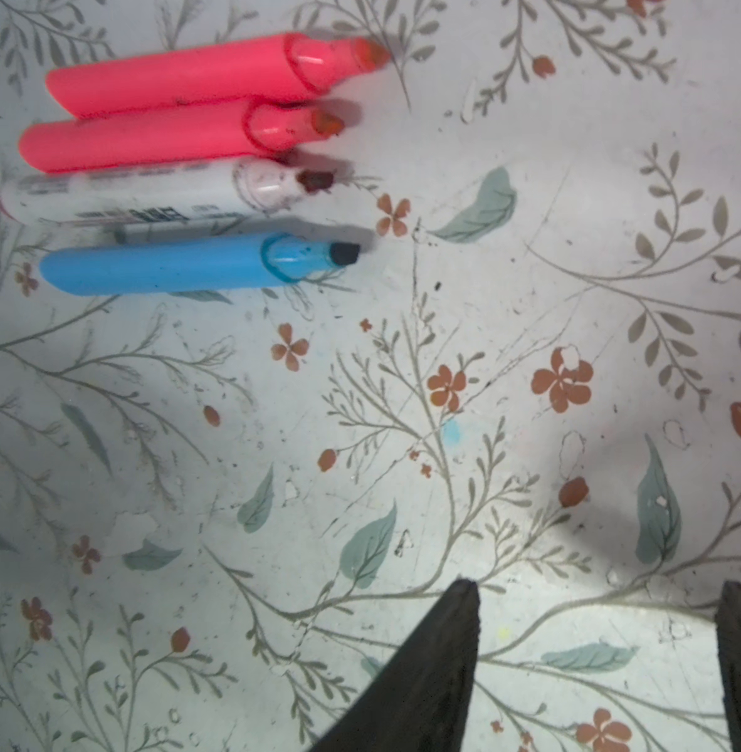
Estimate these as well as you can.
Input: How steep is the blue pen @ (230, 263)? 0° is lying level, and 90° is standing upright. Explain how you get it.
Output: Ends: left (44, 279); right (360, 252)
Axis, right to left (right, down, forward): [-0.77, 0.01, 0.64]
Up: [-0.67, 0.10, -0.74]
Result: 2 degrees
